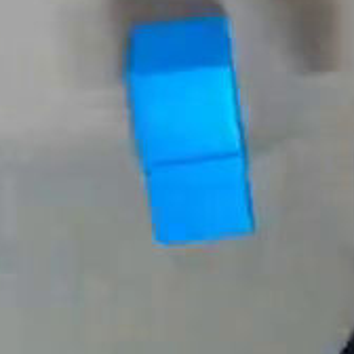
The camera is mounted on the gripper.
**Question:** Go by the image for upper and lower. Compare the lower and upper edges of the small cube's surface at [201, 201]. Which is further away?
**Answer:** the lower edge

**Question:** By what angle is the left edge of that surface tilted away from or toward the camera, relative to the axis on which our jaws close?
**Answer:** toward the camera by 2°

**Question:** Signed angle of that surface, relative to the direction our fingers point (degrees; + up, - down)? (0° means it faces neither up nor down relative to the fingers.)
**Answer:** -8

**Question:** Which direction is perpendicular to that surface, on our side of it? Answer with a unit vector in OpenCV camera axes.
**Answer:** (-0.01, 0.58, -0.82)

